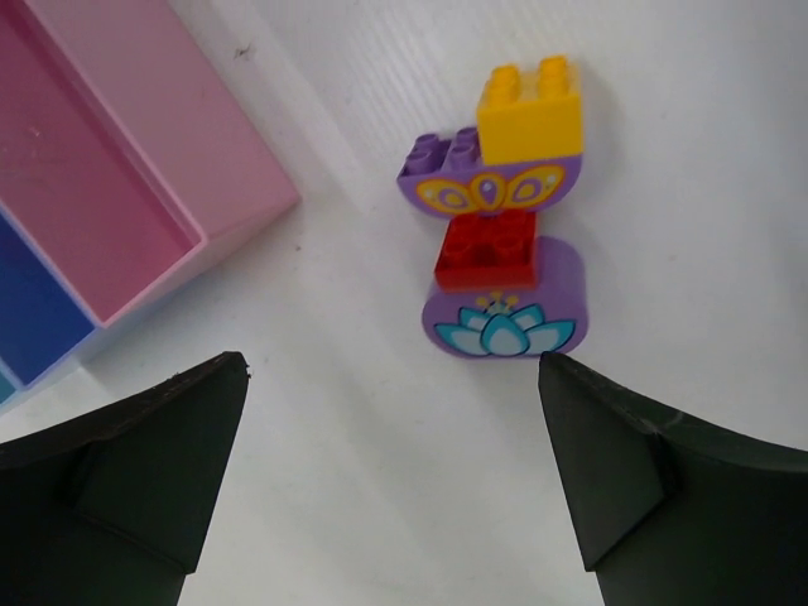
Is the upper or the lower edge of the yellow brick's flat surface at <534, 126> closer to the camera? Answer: The upper edge
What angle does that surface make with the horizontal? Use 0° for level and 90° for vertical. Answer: 18 degrees
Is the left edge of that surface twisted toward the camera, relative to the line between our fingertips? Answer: No
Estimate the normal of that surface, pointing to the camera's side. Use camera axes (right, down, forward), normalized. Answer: x=-0.32, y=0.65, z=-0.69
